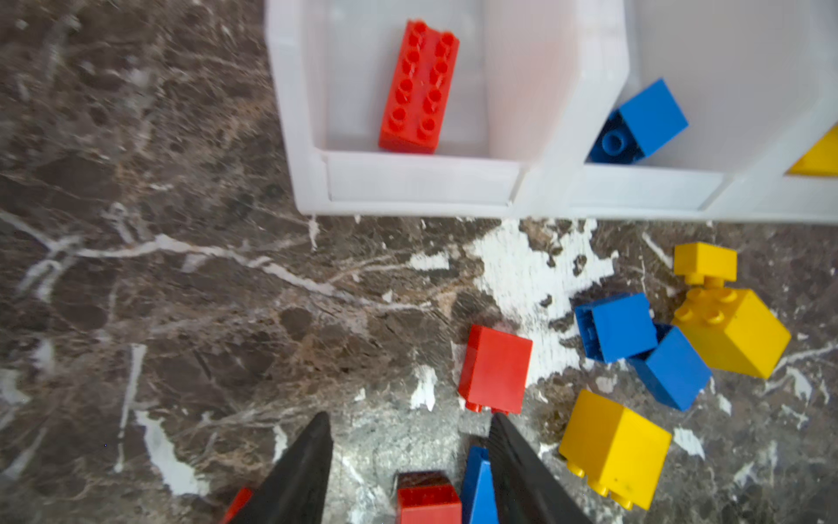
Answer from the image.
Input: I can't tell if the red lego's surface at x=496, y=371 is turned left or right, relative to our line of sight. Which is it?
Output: right
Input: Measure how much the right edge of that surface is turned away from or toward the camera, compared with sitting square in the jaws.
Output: 9° away from the camera
